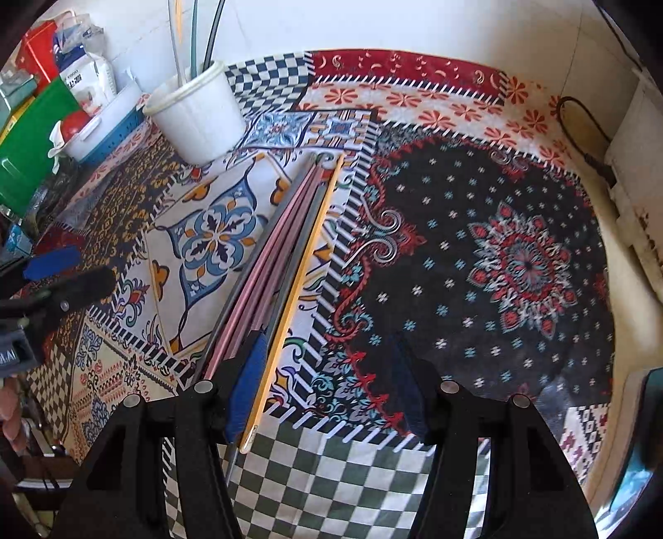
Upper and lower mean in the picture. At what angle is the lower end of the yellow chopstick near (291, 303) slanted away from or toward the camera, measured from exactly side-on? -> 18° toward the camera
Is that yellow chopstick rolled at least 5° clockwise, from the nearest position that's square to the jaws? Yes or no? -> yes
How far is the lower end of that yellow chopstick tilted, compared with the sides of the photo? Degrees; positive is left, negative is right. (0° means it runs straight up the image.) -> 18
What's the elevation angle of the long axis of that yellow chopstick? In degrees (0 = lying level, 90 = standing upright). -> 1°
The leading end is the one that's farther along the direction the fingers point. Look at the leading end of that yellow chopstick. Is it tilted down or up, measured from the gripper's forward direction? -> up
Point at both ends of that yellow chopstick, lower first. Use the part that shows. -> (245, 454) and (343, 153)
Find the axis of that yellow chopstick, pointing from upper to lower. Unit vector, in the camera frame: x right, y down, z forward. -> x=-0.26, y=0.89, z=-0.37
